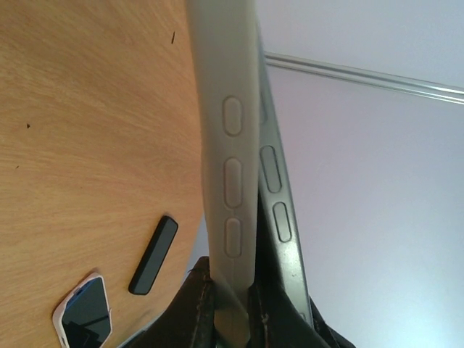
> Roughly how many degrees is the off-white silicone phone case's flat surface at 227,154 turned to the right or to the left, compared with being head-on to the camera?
8° left.
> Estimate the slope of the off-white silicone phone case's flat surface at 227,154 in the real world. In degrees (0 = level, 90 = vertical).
77°.
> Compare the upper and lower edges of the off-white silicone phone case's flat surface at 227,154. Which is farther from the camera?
Lower.
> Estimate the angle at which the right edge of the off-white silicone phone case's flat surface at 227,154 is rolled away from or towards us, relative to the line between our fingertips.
7° towards.
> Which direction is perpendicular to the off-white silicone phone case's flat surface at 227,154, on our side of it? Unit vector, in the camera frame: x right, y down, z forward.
(-0.12, 0.35, -0.93)
